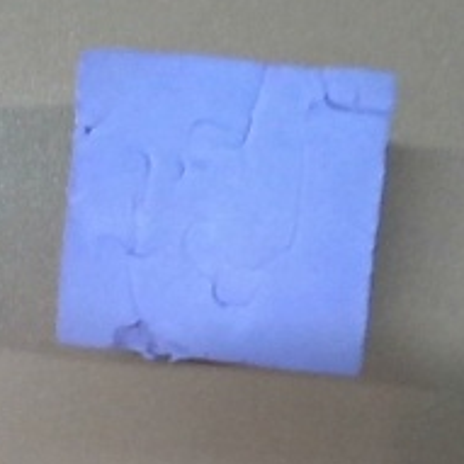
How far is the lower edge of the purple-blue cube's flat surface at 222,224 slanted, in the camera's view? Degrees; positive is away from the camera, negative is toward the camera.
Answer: -3
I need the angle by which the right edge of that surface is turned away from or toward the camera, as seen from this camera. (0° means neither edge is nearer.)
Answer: 2 deg away
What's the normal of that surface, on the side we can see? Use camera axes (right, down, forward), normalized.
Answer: x=0.05, y=-0.05, z=-1.00
